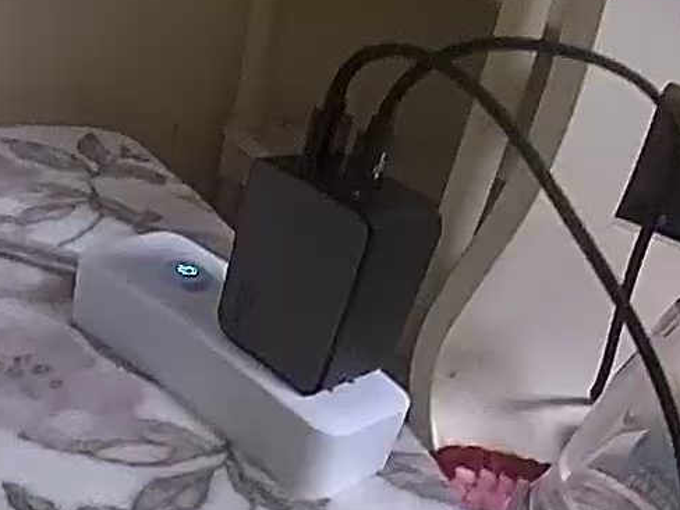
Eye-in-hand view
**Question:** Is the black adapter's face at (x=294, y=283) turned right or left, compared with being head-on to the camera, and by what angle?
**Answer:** 38 degrees left.

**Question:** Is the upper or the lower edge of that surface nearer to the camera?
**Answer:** Upper.

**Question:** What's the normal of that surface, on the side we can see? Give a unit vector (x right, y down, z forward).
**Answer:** (-0.56, 0.20, -0.80)

